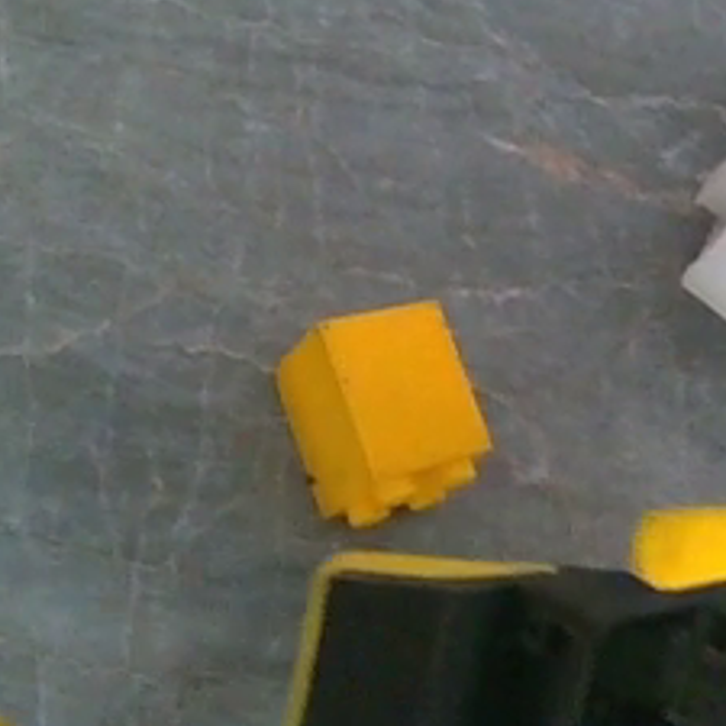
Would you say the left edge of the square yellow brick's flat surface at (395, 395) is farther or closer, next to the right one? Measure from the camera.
Closer.
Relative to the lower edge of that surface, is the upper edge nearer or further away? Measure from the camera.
Further away.
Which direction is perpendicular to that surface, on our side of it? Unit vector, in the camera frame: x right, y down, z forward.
(0.37, -0.38, -0.85)
